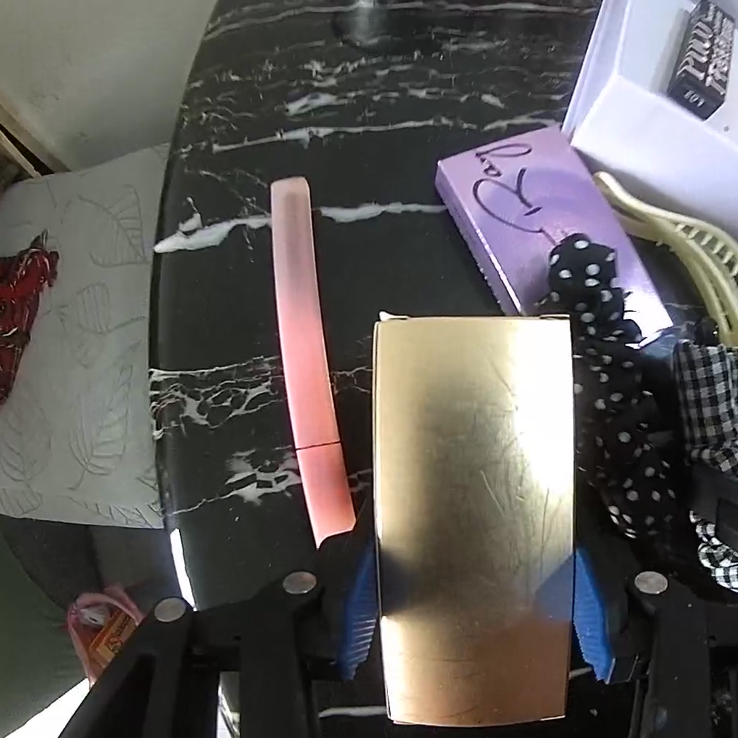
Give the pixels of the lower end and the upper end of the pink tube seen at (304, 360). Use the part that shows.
(337, 541) and (289, 177)
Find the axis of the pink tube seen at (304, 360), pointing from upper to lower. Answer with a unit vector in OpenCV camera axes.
(0.16, 0.97, -0.16)
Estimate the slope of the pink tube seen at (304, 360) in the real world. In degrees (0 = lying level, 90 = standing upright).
0 degrees.
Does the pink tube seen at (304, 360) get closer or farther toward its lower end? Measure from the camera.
Closer.
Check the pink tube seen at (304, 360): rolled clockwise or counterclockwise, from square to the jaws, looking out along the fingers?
CCW.
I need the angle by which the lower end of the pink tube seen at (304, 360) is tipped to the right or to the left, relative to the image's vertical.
7 degrees right.
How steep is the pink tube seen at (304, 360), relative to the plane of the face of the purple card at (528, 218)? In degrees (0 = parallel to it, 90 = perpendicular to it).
2 degrees.
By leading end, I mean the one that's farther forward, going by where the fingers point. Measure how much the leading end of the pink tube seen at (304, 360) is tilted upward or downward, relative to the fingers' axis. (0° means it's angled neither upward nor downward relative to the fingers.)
69 degrees up.
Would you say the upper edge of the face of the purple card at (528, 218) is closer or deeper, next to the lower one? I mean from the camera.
Deeper.
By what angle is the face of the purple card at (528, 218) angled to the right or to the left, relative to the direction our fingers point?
7 degrees right.
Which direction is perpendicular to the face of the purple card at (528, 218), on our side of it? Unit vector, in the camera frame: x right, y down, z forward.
(-0.10, -0.11, -0.99)
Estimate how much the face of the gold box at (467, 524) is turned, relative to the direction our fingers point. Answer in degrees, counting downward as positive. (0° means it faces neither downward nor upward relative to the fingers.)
-22
